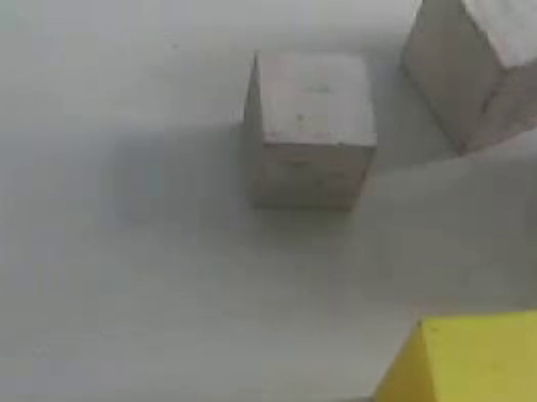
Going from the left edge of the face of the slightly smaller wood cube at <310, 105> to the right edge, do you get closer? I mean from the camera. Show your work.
Normal (right, down, forward): (0.14, -0.55, -0.82)
Result: no

